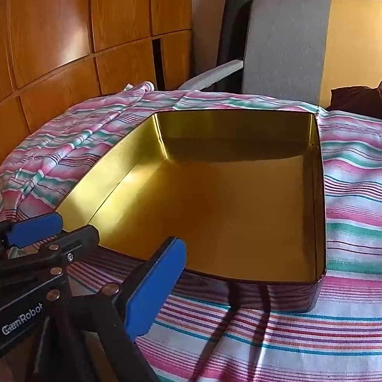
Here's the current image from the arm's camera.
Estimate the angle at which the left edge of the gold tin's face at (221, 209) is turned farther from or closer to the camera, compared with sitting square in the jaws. Closer to the camera by 1 degree.
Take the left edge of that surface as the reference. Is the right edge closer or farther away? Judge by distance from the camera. Closer.
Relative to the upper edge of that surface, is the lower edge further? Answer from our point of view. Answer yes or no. No.
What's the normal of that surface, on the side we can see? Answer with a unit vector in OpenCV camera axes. [-0.23, -0.74, -0.63]
